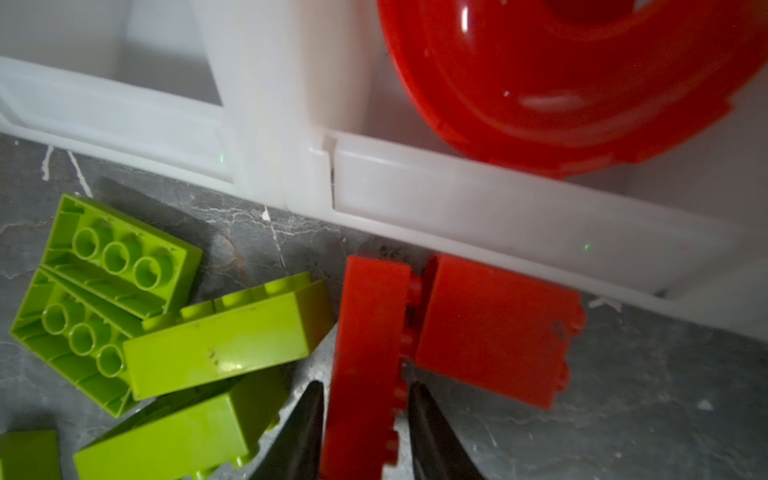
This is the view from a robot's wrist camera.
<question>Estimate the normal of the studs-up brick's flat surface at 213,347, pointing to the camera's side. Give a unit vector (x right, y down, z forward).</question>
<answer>(-0.07, 0.01, -1.00)</answer>
